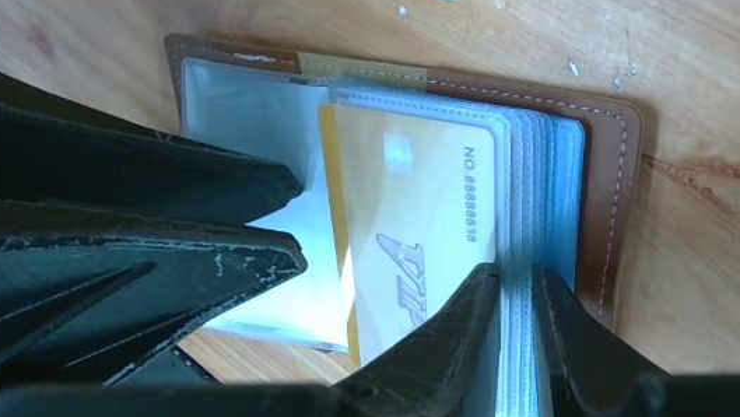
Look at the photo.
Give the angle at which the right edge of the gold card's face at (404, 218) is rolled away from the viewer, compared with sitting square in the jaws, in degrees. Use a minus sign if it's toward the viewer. -25
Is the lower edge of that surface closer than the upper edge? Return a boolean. False
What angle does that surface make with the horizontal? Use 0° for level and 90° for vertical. 3°.
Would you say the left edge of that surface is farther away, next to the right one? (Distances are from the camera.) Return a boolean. True
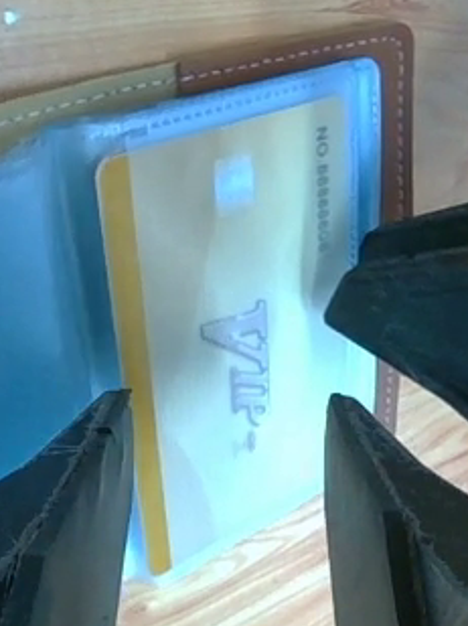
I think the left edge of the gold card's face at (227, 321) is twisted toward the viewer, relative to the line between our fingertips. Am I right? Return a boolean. True
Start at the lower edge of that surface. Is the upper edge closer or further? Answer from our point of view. Closer.
